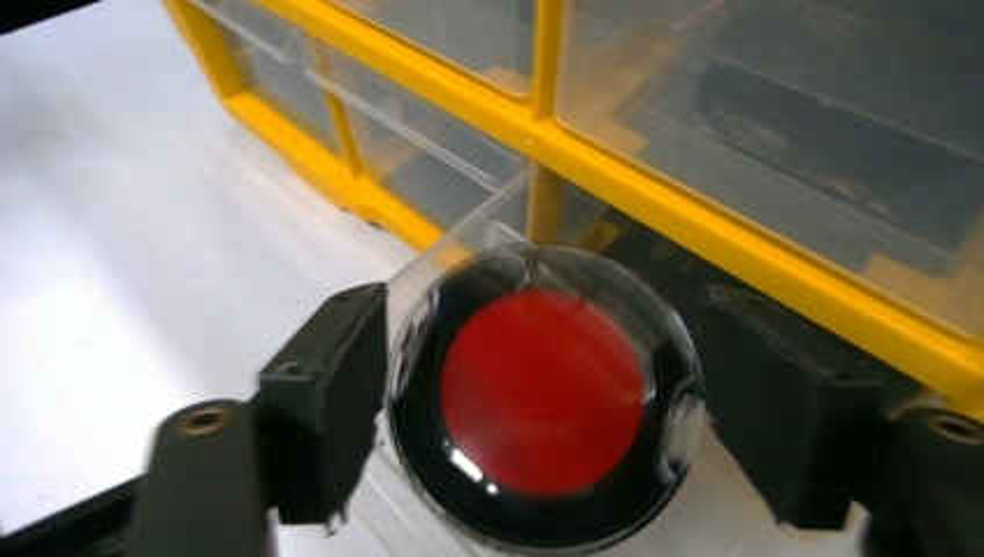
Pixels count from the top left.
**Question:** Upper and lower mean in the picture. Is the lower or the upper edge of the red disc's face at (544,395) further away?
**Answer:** upper

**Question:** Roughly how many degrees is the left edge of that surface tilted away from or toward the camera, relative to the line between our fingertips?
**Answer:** 5 degrees away

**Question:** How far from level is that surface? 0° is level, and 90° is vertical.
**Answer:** 15 degrees

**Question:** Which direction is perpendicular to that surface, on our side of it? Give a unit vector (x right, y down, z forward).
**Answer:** [-0.08, -0.37, -0.93]

